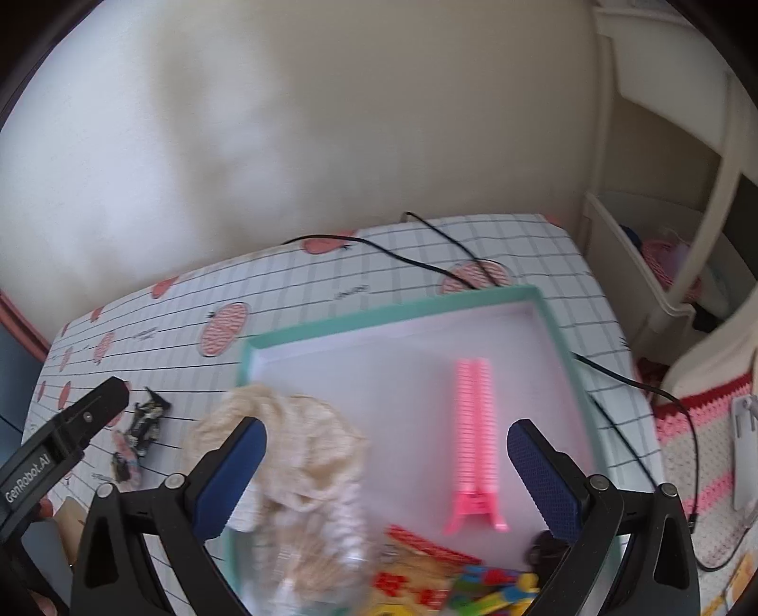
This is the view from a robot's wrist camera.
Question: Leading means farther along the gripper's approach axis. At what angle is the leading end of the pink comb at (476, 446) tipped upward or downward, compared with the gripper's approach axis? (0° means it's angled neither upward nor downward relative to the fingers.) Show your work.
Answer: Ends: upper (471, 358); lower (476, 533)
Axis, lower to upper (right, down, forward): (0.08, -0.79, 0.61)
Fingers: (0.02, -0.17, 0.99)
Result: Up by 43°

